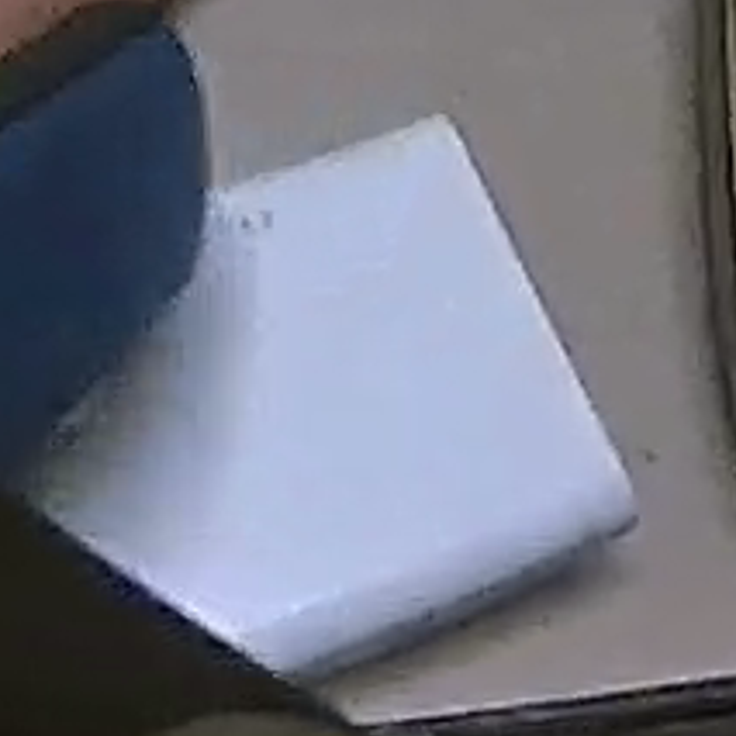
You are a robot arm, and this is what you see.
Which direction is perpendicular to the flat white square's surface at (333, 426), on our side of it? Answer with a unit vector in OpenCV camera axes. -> x=0.15, y=-0.25, z=-0.96
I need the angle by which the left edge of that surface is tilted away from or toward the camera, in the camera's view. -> Toward by 8°
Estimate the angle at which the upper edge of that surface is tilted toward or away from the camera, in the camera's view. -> Away by 13°
